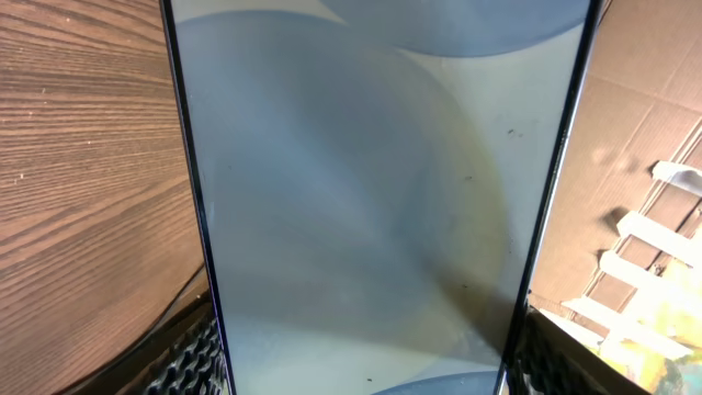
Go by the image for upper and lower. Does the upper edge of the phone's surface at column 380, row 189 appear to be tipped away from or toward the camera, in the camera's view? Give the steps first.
Normal (right, down, forward): (-0.02, 0.40, -0.92)
Result: Toward
